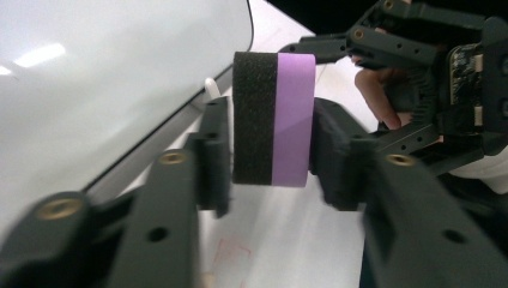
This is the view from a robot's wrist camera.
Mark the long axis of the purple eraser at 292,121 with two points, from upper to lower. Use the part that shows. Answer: 295,53 and 289,185
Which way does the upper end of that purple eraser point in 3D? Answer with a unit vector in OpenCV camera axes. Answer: [0.01, -0.98, -0.21]
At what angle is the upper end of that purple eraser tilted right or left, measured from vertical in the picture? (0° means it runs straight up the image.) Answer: 2 degrees right
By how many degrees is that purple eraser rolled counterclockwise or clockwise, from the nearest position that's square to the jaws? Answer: 1 degree clockwise
